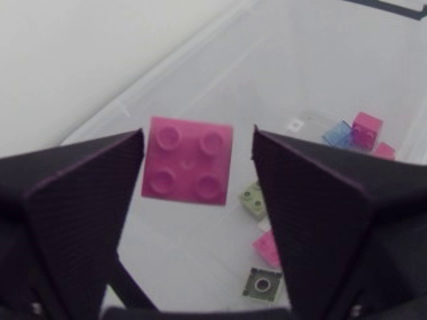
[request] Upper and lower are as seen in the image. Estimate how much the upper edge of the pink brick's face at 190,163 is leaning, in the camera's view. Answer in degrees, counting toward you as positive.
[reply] 7
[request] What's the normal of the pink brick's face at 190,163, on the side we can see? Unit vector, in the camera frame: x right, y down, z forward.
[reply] (0.06, 0.11, -0.99)
